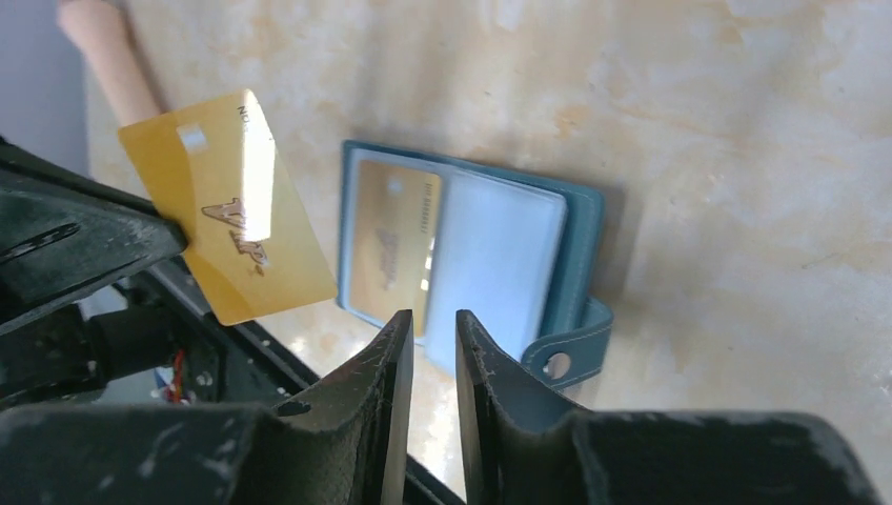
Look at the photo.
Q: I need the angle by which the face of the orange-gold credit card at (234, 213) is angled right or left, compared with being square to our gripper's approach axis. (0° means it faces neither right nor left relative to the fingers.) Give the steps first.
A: Normal (right, down, forward): (0.10, 0.32, -0.94)
Fingers: (0.00, -0.76, 0.65)
Result: right by 6°
